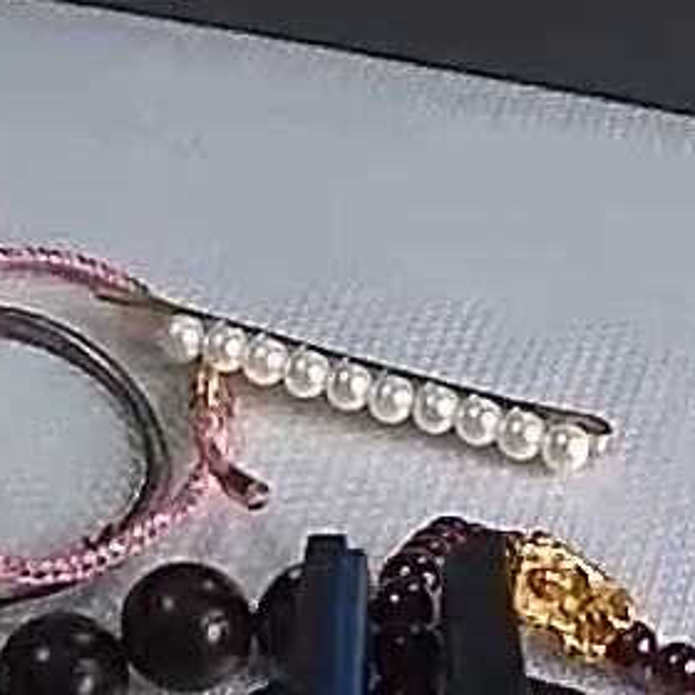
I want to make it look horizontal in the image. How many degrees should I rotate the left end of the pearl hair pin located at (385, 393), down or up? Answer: Turn it 16° down.
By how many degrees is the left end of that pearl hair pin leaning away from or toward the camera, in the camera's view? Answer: 8° away from the camera.
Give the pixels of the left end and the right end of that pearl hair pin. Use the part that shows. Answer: (160, 328) and (611, 454)
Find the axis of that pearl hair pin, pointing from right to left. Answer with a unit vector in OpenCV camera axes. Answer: [-0.95, -0.26, 0.17]
